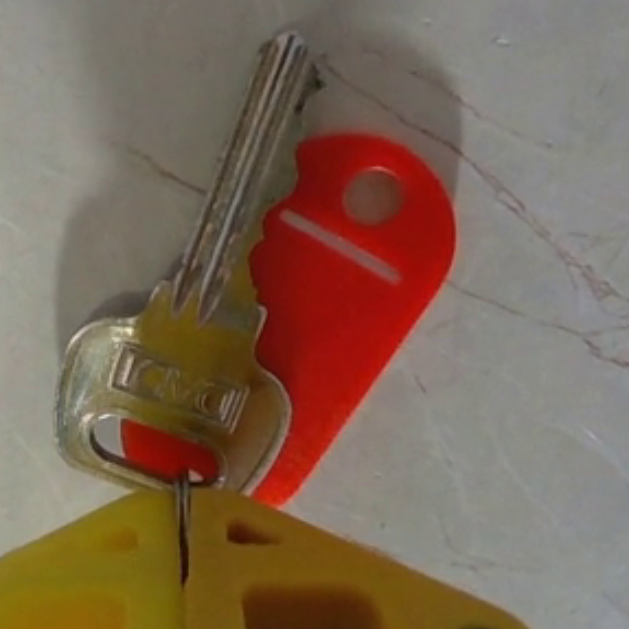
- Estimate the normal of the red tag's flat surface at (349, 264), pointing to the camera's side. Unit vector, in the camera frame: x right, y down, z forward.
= (0.12, 0.34, -0.93)
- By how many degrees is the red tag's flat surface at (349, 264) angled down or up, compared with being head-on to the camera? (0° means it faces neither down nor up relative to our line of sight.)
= 17° down
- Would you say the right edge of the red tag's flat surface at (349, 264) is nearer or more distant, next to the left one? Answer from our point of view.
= more distant
